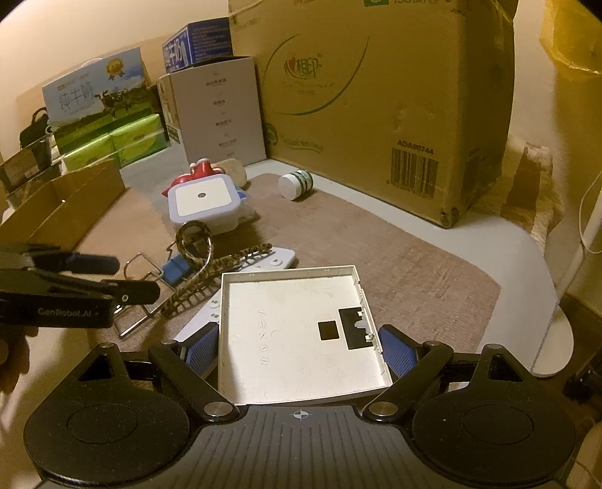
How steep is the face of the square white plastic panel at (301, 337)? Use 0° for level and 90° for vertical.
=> 10°.
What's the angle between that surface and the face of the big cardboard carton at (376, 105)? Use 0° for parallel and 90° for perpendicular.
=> 88°.
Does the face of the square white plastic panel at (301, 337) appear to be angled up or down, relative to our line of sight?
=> Up.
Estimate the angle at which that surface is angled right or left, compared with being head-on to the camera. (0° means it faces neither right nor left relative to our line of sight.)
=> 3° right.
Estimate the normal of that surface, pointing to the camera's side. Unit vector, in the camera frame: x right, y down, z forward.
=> x=0.05, y=-0.71, z=-0.70
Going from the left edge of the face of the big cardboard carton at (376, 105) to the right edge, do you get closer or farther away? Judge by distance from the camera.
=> Closer.
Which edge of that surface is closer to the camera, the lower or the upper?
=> Upper.
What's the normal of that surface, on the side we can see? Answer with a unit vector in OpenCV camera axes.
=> x=-0.76, y=0.45, z=-0.47
